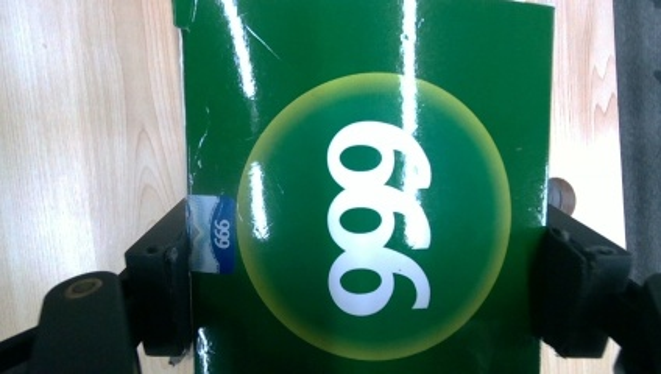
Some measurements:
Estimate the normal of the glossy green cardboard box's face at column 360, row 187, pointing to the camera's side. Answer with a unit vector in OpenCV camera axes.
[0.05, 0.09, -0.99]
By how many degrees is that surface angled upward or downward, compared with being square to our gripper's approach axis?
13° upward
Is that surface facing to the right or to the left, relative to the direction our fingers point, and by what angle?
2° to the right
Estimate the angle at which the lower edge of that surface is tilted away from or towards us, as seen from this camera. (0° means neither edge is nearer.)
6° away from us
